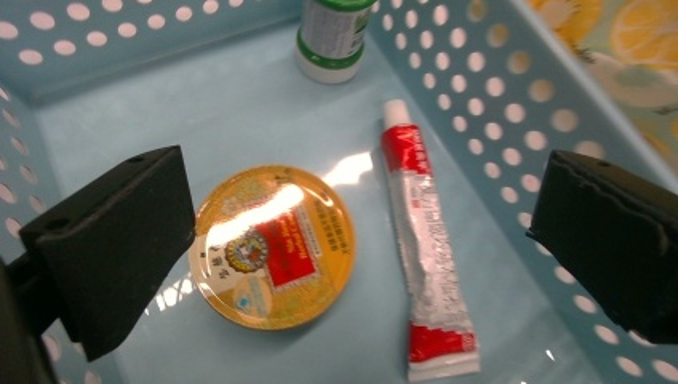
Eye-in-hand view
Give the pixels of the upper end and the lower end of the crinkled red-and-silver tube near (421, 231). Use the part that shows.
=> (391, 100) and (453, 378)
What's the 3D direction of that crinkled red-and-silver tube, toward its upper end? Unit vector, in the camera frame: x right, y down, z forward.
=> x=-0.15, y=-0.95, z=0.28
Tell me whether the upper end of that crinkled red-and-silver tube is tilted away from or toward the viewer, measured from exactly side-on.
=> Away.
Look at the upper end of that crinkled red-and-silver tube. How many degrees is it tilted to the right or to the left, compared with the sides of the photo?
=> Left by 13 degrees.
